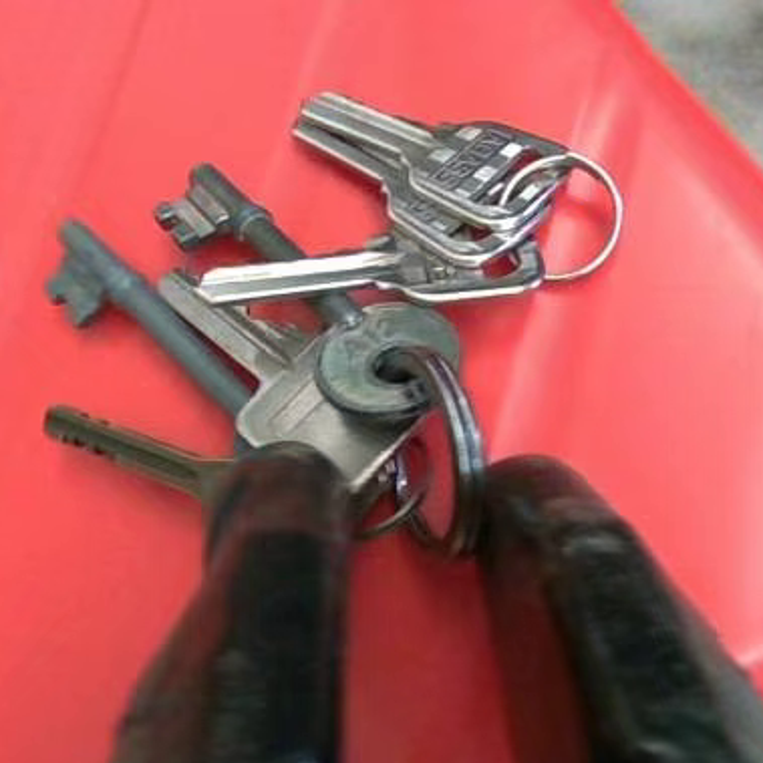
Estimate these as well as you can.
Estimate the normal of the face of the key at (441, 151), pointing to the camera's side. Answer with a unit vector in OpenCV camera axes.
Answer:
x=-0.23, y=-0.57, z=-0.79
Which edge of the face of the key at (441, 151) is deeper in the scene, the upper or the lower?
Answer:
Upper
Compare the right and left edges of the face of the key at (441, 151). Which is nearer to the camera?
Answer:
Right
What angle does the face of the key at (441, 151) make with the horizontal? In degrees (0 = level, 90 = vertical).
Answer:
13°
